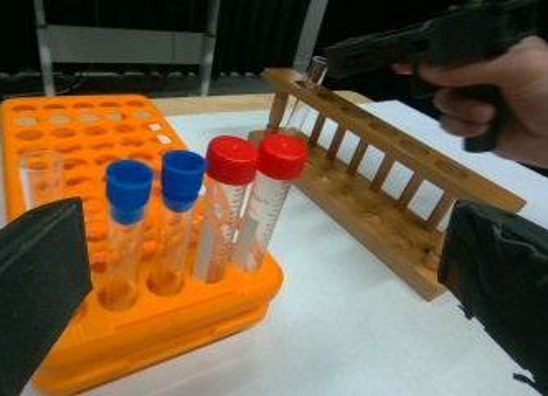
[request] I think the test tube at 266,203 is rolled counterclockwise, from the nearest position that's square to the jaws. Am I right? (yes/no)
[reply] No.
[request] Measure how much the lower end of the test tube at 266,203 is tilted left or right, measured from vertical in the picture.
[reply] Left by 19°.
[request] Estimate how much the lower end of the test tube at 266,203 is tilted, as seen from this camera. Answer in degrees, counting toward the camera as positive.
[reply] -39
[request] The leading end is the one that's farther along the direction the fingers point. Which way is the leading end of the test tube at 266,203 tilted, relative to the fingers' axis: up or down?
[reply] Down.
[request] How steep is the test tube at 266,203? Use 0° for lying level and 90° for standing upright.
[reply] 87°.
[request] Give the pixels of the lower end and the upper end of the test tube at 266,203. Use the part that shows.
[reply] 243,270 and 289,136
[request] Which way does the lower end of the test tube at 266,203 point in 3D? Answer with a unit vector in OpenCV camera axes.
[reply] x=-0.27, y=0.76, z=0.59
